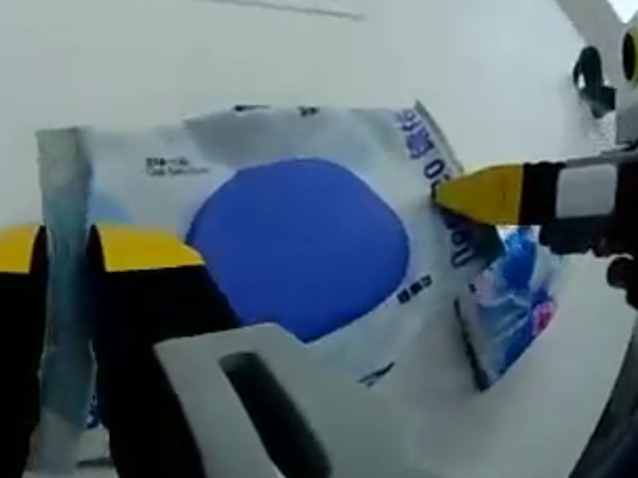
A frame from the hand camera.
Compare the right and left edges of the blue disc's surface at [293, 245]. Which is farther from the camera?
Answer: right
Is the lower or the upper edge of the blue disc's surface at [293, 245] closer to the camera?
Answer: lower
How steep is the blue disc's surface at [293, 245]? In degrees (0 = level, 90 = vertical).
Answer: 5 degrees
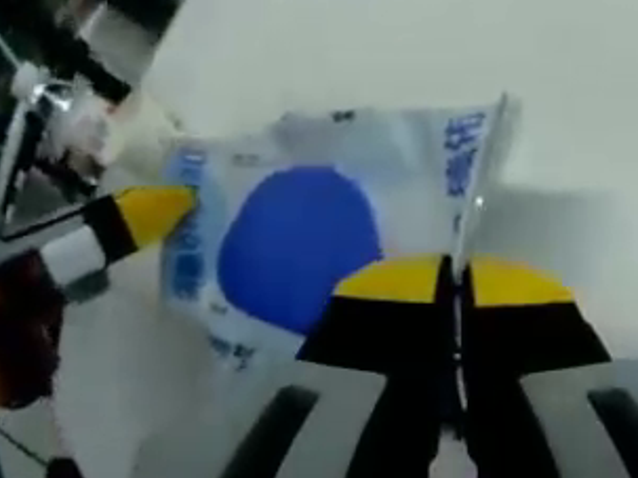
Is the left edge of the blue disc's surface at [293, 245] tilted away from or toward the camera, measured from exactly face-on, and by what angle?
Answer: away by 47 degrees
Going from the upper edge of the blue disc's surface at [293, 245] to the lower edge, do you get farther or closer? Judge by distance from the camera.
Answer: closer
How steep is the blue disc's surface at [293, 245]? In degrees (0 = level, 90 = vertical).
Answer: 5 degrees
